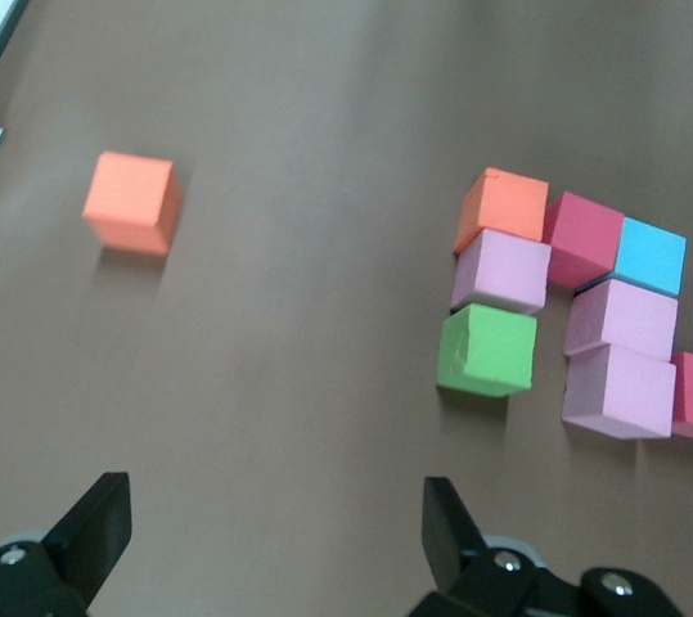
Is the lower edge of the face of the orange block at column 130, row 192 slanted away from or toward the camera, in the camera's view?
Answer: Toward.
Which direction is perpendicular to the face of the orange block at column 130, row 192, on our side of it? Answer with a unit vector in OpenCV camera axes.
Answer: x=0.17, y=-0.26, z=-0.95
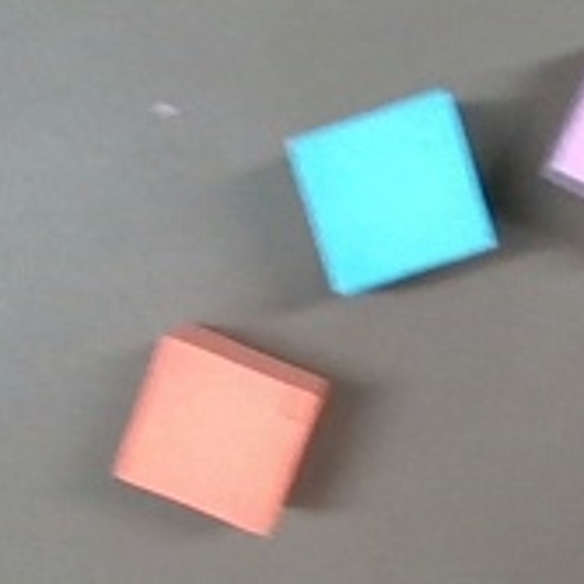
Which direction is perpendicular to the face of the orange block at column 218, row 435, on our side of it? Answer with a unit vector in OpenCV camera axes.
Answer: x=-0.08, y=0.03, z=-1.00
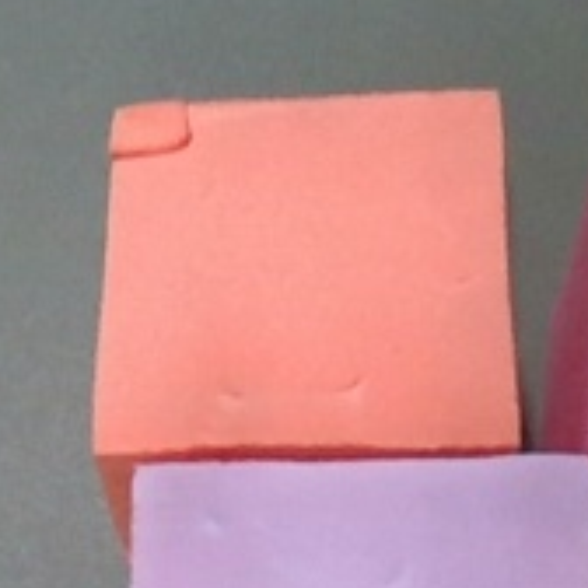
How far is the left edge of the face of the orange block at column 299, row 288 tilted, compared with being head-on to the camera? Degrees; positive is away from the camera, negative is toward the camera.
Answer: 1
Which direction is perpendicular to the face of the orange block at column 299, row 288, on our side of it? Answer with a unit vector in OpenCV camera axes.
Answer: x=-0.02, y=-0.58, z=-0.82
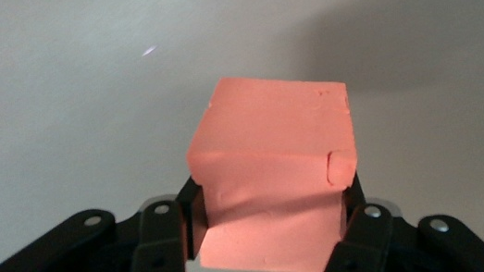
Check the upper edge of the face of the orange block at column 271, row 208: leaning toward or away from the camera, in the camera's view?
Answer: Toward.
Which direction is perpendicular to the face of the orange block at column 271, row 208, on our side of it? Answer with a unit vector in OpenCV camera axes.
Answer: x=-0.17, y=0.56, z=-0.81
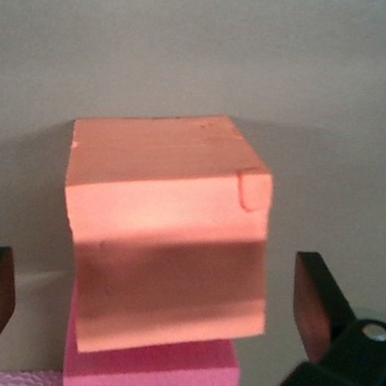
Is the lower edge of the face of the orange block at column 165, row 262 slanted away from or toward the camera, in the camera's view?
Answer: Away.
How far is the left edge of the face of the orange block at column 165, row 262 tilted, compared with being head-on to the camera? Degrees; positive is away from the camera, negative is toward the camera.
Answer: -8
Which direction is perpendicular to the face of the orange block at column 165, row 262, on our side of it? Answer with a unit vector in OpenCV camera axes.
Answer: x=0.16, y=0.45, z=-0.88
